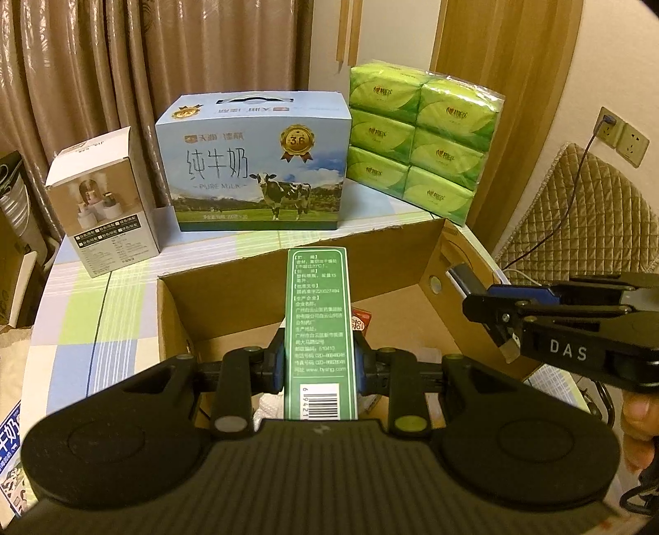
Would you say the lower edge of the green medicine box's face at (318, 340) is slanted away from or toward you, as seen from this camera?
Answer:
Toward me.
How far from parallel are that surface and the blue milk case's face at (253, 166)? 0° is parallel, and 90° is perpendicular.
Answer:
82°.
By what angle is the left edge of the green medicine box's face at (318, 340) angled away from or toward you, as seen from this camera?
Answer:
0°.
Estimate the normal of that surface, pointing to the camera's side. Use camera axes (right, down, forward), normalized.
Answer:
[0.03, -0.57, -0.82]
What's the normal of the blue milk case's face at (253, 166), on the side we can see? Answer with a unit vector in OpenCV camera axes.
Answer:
[0.10, 0.74, -0.67]
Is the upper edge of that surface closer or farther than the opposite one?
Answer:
Closer.
